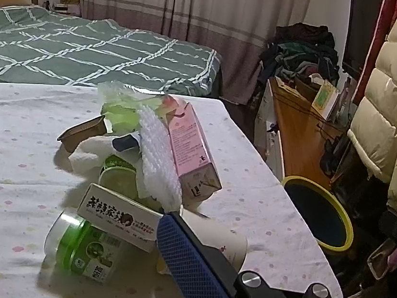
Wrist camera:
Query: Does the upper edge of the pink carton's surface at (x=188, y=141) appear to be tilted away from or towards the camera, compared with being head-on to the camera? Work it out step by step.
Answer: Normal (right, down, forward): (-0.31, -0.68, -0.67)
Result: Away
